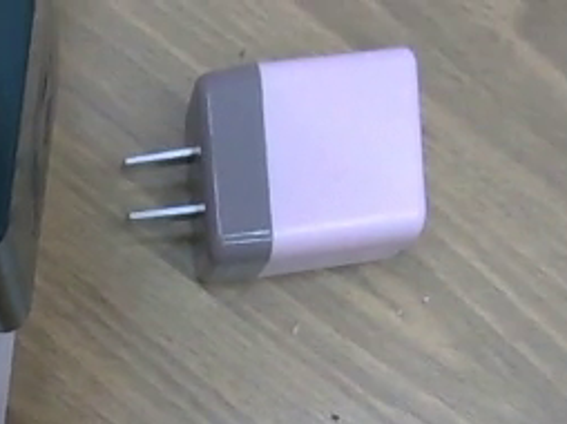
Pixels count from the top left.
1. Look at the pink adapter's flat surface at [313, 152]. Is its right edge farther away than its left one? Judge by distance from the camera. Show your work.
Normal (right, down, forward): (0.20, -0.26, -0.94)
Result: yep
